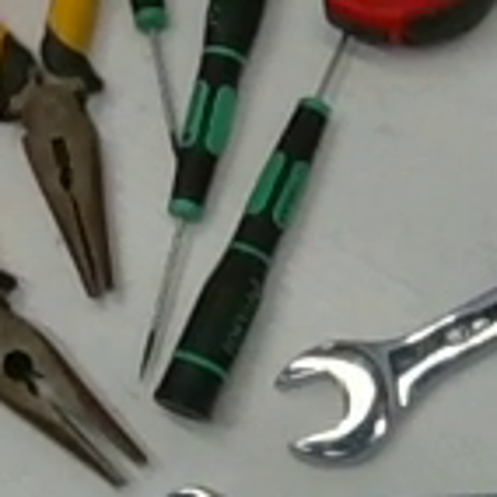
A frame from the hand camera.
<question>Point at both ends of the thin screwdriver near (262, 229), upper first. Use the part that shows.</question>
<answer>(346, 39) and (180, 416)</answer>
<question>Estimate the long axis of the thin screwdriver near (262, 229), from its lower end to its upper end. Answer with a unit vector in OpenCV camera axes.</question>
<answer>[0.38, -0.86, 0.34]</answer>
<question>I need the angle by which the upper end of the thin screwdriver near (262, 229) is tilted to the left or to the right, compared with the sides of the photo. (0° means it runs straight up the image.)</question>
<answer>24 degrees to the right</answer>
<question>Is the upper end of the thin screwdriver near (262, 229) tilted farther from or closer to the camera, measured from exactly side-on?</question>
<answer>farther from the camera</answer>
